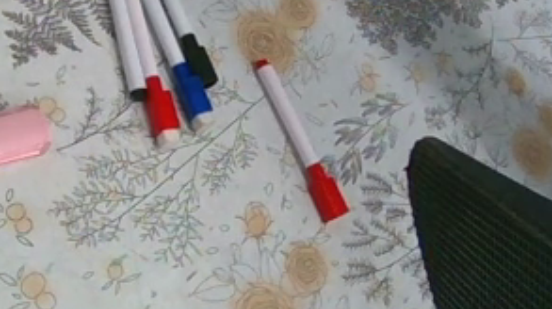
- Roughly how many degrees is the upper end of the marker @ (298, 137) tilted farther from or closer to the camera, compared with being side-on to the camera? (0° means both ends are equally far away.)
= 8° farther
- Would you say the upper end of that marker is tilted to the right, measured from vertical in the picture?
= no
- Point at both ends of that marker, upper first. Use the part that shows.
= (259, 59) and (337, 218)
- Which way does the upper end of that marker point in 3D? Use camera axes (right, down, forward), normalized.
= (-0.43, -0.90, 0.12)
